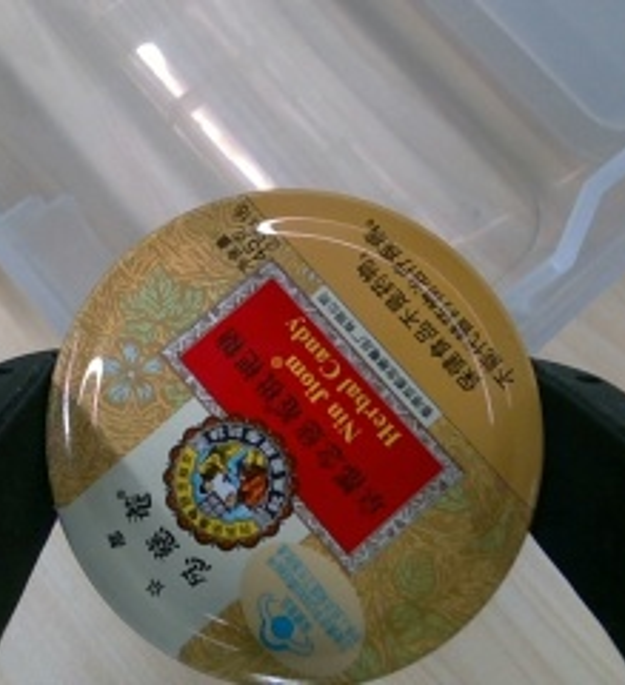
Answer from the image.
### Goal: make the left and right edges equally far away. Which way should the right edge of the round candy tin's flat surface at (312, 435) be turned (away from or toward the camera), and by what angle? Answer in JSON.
{"turn": "toward", "degrees": 7}

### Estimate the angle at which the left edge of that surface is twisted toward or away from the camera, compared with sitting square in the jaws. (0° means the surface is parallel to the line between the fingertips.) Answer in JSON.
{"direction": "away", "degrees": 2}

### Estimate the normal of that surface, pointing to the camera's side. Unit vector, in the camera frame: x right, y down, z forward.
(0.12, -0.04, -0.99)

